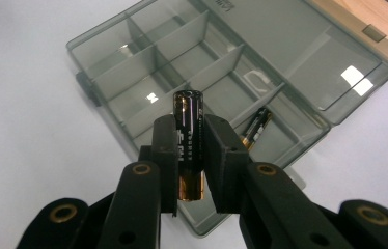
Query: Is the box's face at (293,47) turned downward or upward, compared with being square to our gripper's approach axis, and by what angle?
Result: 37 degrees upward
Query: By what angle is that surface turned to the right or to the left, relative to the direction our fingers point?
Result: 4 degrees to the left
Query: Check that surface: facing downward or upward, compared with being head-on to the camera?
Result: Upward
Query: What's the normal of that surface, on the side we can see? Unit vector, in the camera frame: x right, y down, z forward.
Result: (0.07, -0.33, -0.94)
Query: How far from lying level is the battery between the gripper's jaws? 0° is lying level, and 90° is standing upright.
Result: 13 degrees
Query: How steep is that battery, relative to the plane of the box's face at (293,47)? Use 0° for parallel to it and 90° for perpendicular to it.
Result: 13 degrees
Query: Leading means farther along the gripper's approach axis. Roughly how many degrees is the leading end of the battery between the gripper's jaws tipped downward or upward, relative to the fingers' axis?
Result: 66 degrees upward
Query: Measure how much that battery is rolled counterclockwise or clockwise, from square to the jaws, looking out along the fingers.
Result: 3 degrees counterclockwise
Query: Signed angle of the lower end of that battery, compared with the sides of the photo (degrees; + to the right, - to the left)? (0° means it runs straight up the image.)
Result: 3
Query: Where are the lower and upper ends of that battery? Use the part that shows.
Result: (193,200) and (187,90)
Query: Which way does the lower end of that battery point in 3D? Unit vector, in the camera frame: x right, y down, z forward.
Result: (0.05, 0.99, -0.10)
